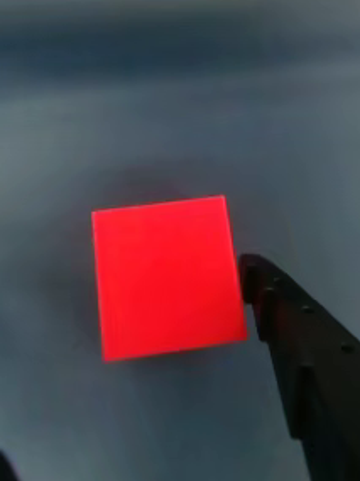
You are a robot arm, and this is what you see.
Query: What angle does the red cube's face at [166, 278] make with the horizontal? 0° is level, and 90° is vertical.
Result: 1 degree
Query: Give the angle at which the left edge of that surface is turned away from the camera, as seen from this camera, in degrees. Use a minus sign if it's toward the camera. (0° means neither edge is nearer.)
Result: -3
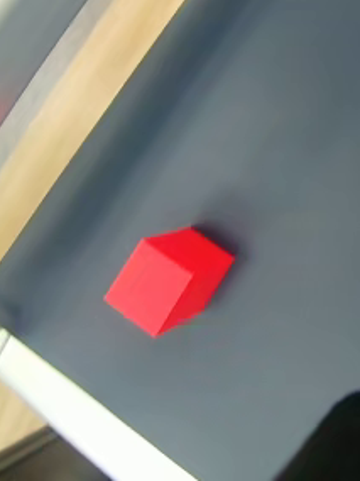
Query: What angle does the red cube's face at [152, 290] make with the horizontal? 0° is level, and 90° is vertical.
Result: 0 degrees
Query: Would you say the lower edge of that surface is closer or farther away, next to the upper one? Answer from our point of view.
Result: farther away
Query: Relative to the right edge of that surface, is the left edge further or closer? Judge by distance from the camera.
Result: further
